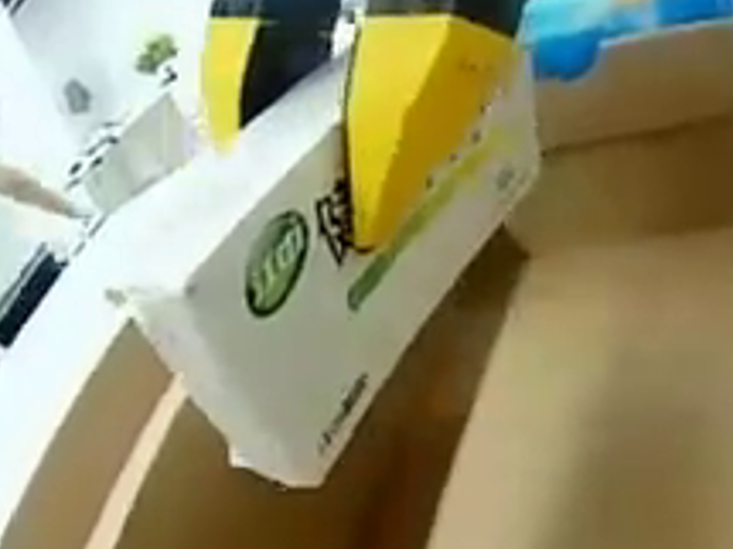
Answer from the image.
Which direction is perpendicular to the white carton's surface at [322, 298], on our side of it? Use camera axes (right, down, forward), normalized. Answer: x=0.76, y=0.13, z=-0.64
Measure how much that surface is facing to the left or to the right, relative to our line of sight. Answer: 47° to the right
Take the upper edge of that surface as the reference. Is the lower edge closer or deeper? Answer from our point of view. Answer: deeper
